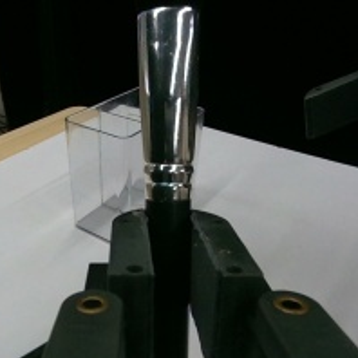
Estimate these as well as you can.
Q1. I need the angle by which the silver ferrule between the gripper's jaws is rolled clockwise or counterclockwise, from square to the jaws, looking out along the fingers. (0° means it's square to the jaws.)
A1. counterclockwise by 1°

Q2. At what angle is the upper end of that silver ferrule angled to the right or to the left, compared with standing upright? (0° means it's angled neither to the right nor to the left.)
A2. to the left by 4°

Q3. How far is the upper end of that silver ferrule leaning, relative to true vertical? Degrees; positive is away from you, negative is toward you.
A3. 25

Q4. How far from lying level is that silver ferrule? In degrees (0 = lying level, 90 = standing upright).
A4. 65°

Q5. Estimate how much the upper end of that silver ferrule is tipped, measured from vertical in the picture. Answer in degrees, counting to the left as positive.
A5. 0

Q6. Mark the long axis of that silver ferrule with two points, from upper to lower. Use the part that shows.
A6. x=168, y=7 and x=167, y=199

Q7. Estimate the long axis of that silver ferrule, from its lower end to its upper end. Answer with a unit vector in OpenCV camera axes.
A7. x=0.00, y=-1.00, z=-0.08

